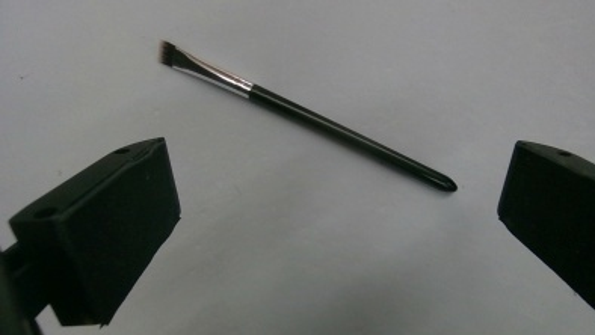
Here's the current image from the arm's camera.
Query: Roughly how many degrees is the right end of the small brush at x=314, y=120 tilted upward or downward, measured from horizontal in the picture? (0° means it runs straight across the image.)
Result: 25° down
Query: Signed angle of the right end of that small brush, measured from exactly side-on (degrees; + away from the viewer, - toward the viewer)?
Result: -10
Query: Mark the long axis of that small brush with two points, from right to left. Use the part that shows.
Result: x=457, y=187 and x=159, y=48
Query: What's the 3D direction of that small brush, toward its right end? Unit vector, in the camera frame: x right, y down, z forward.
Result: (0.90, 0.42, -0.12)
